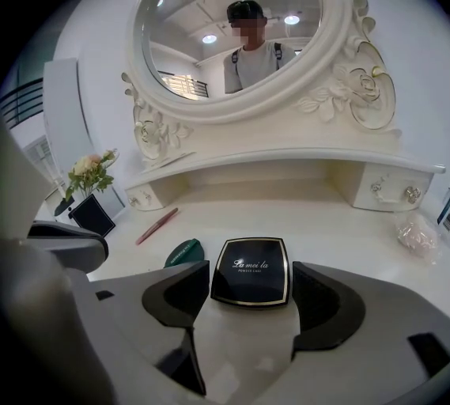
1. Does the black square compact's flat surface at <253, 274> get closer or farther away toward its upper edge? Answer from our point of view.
Farther away
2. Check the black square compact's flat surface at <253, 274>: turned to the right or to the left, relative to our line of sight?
Left
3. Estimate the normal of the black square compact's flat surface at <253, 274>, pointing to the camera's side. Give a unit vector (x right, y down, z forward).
x=-0.30, y=-0.79, z=-0.53
